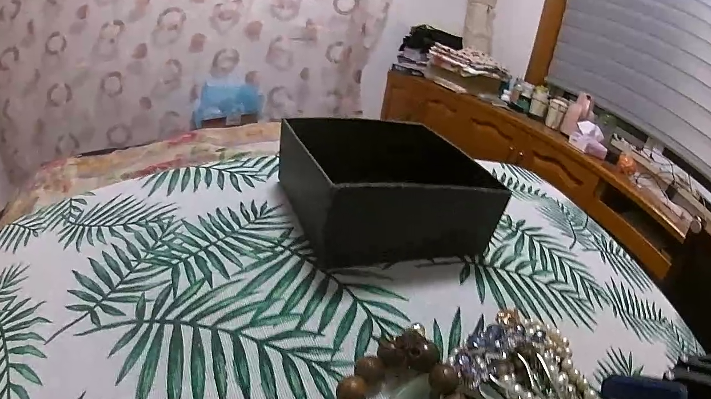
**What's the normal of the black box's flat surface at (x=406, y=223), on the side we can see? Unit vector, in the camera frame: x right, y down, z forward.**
[0.35, 0.50, -0.79]

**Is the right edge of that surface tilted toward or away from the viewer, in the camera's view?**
Away

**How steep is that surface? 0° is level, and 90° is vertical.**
89 degrees

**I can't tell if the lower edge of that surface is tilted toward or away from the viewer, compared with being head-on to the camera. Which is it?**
Away

